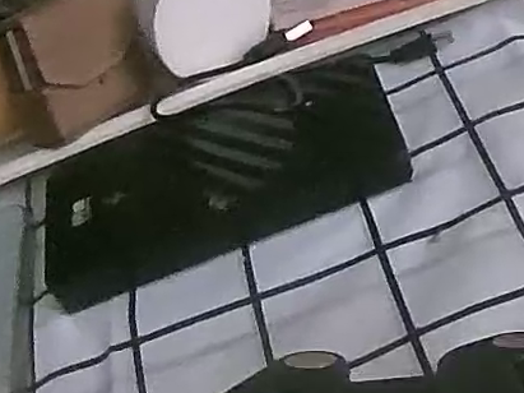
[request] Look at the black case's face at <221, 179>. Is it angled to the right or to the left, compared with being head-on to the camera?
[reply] left
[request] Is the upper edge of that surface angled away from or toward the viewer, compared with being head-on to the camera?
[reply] away
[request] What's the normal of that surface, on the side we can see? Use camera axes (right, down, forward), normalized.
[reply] [-0.27, -0.61, -0.74]
